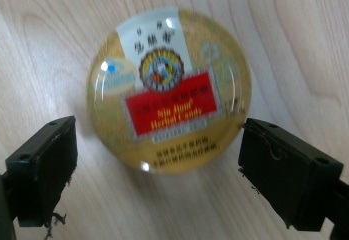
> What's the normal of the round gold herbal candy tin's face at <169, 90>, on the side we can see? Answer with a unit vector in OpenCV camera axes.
[0.18, 0.23, -0.96]
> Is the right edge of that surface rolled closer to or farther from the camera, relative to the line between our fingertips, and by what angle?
1 degree farther from the camera
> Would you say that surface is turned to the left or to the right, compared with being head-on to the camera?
To the right
